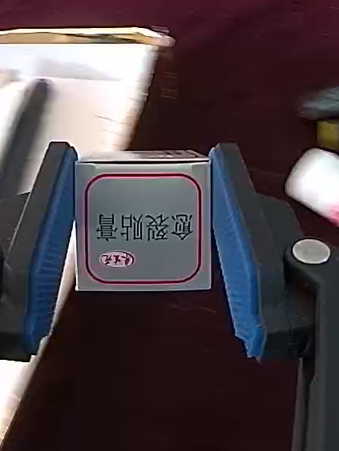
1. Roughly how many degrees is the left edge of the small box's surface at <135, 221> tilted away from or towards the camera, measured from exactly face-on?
away by 12 deg
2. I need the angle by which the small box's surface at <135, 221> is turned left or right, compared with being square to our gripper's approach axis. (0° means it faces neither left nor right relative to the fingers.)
left by 15 deg
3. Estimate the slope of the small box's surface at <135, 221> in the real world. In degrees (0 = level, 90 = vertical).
20 deg
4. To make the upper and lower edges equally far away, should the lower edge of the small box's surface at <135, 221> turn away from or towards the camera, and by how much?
turn it away from the camera by 5 deg
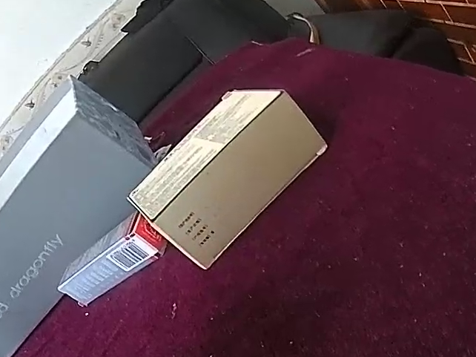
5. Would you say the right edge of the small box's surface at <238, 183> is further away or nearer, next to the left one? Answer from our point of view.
further away
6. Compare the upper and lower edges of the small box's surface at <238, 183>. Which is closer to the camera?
upper
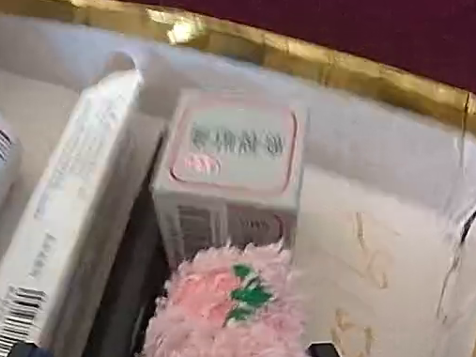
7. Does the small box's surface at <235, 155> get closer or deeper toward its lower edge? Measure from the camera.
closer
